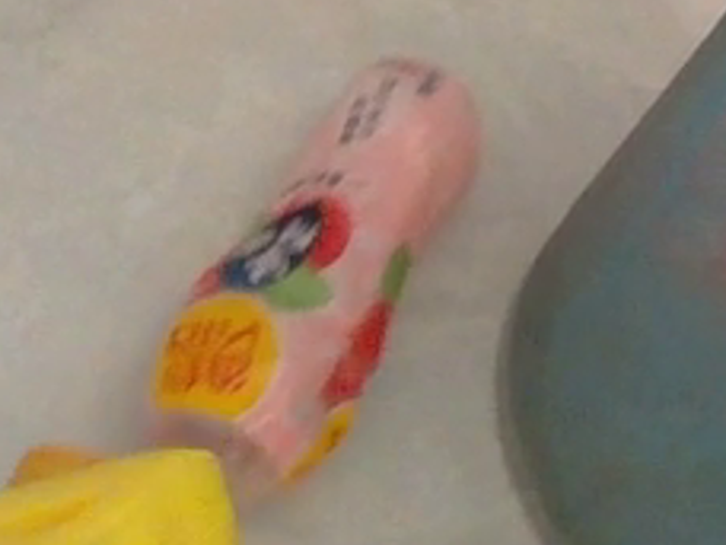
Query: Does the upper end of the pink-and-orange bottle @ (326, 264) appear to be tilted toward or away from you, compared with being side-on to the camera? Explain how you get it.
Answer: Ends: upper (440, 70); lower (200, 478)
Axis, lower to upper (right, down, forward): [0.40, -0.75, 0.52]
Result: away from me
